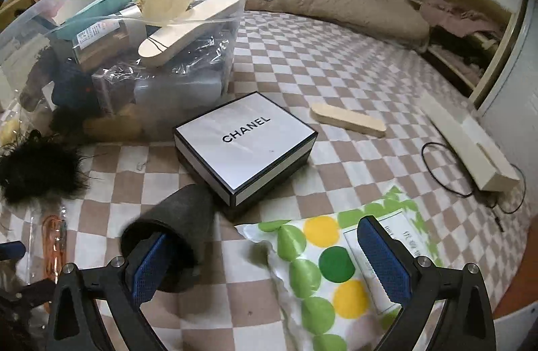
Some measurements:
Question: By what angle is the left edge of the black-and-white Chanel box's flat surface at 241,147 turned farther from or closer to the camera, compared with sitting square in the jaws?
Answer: 7 deg closer

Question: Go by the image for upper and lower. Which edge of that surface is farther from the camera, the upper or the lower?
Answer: Upper

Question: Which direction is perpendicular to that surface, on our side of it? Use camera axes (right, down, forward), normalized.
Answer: x=0.12, y=-0.54, z=-0.83

